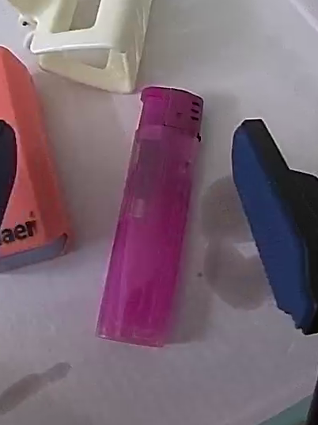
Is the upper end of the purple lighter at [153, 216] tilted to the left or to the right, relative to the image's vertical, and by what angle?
To the right by 8 degrees.
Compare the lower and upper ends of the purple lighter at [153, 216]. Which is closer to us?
The lower end.
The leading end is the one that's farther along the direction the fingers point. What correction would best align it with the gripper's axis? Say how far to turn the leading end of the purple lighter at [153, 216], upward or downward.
Turn it downward by 40 degrees.
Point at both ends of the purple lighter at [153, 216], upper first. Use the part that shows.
[169, 88] and [135, 343]
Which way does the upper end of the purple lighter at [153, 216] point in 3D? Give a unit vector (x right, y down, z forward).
x=0.12, y=-0.97, z=0.20
